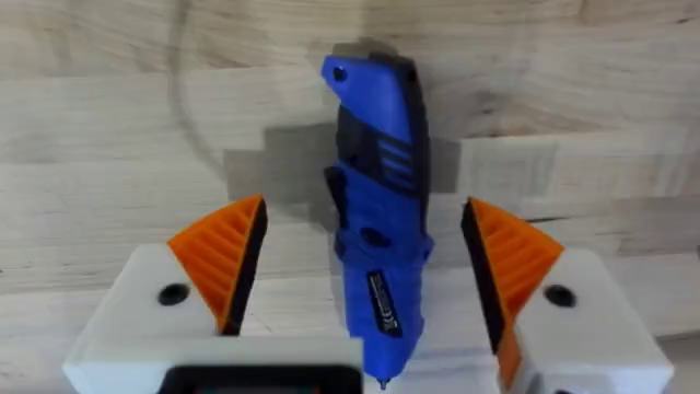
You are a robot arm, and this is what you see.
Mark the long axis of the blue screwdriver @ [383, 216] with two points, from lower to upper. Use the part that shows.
[383, 389] and [383, 53]

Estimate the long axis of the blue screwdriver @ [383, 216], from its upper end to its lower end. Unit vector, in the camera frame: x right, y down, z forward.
[0.03, 0.92, 0.40]

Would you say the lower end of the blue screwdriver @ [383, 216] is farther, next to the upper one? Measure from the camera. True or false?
True.

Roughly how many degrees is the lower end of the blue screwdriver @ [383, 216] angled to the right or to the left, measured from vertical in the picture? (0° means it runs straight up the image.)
0°.

